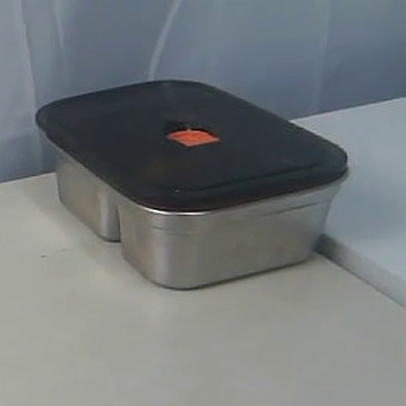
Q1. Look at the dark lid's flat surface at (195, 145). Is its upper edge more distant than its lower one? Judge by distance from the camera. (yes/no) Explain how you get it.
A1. Normal (right, down, forward): x=0.02, y=-0.91, z=-0.42
Result: Yes.

